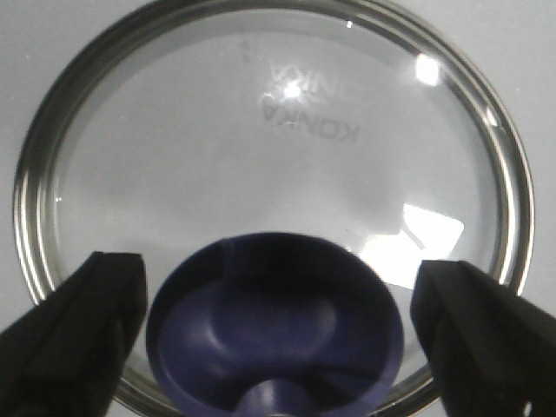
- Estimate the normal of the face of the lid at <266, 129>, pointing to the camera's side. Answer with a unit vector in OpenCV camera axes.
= (0.01, 0.32, -0.95)
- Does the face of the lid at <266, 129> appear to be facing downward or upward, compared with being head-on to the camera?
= Downward
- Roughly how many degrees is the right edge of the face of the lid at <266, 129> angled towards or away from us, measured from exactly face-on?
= 1 deg towards us
